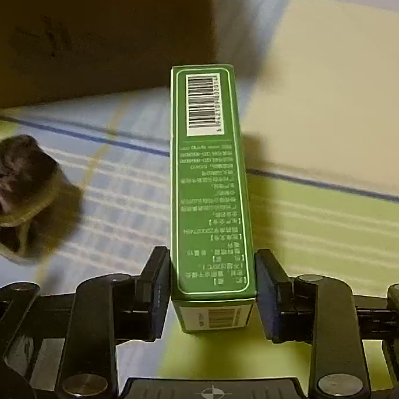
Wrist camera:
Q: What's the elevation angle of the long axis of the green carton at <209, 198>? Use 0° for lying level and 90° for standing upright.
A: 0 deg
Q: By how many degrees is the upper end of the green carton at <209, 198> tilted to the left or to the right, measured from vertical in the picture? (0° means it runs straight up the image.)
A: left by 3 deg
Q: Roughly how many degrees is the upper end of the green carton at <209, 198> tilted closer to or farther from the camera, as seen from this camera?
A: farther by 32 deg
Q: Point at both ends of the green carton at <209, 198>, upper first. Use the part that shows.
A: <202, 64> and <216, 331>
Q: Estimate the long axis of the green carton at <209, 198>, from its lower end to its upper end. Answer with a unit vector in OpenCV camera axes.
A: [-0.03, -0.88, 0.48]
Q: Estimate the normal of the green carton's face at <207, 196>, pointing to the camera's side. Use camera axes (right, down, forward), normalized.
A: [-0.06, -0.48, -0.88]
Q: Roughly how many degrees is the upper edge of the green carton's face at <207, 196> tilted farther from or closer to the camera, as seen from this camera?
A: farther by 29 deg
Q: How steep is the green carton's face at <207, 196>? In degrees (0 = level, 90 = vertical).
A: 2 deg
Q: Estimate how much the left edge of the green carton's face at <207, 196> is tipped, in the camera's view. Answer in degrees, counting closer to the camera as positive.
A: -3
